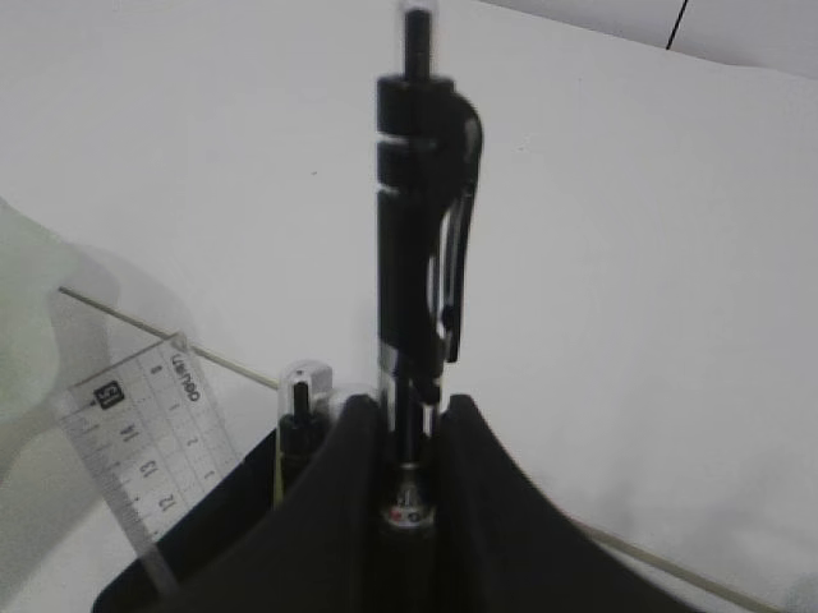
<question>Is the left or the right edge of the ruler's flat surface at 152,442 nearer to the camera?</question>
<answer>Left</answer>
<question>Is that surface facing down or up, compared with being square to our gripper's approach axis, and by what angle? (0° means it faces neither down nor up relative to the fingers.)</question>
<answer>16 degrees up</answer>
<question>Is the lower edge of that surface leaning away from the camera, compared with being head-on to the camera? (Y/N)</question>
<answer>Y</answer>
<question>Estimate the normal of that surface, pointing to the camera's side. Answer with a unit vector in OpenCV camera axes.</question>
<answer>[0.63, 0.14, -0.76]</answer>
